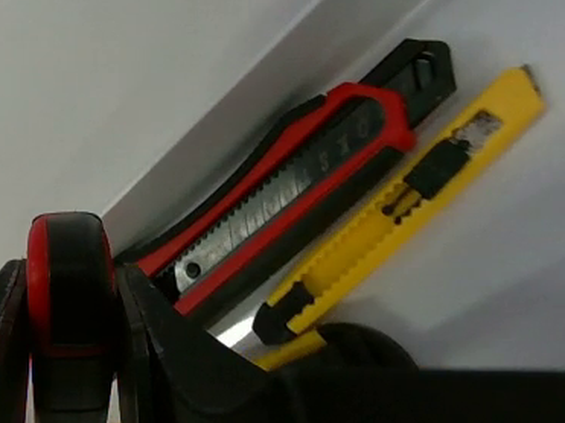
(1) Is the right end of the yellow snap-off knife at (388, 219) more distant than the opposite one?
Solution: Nope.
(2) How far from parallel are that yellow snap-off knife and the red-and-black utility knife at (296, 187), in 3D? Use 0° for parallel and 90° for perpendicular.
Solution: 5°.
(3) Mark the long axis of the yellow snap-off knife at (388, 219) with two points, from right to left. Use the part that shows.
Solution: (540, 79) and (260, 337)
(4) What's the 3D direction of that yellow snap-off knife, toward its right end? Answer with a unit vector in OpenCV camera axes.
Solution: (0.66, -0.71, -0.25)
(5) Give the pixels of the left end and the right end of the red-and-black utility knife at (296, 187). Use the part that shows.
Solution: (162, 307) and (449, 48)
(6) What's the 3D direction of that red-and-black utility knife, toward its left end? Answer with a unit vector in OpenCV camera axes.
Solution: (-0.70, 0.65, 0.30)
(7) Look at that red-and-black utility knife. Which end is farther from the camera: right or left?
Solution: Left.
